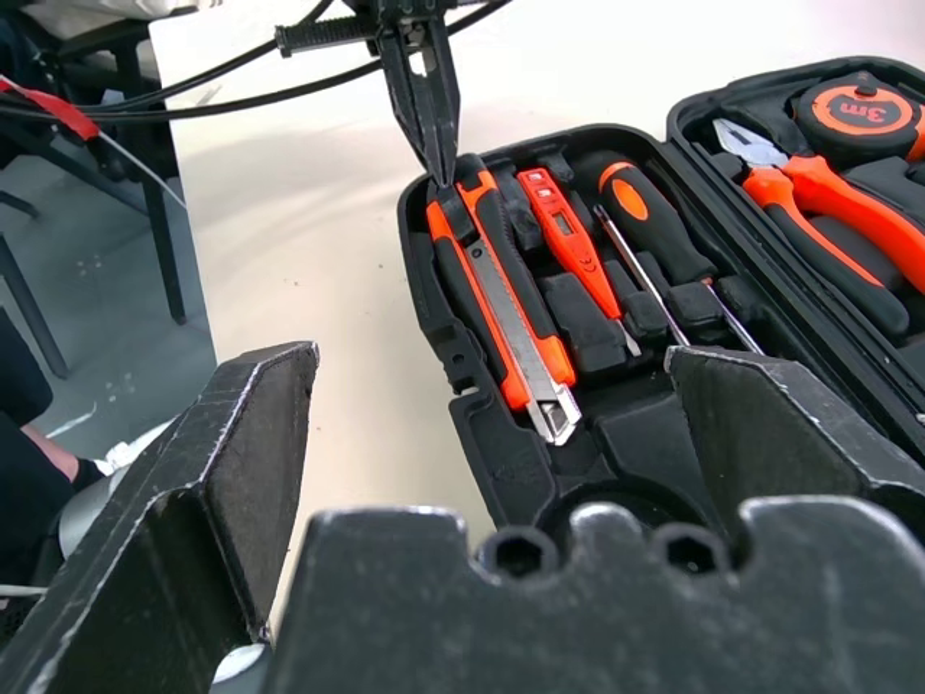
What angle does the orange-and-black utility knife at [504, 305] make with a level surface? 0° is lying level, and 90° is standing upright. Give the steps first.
Ends: upper [446, 164]; lower [561, 444]
Axis, lower to upper (right, down, forward): [-0.29, -0.83, 0.48]
Up: [-0.13, -0.58, -0.81]
Result: 7 deg
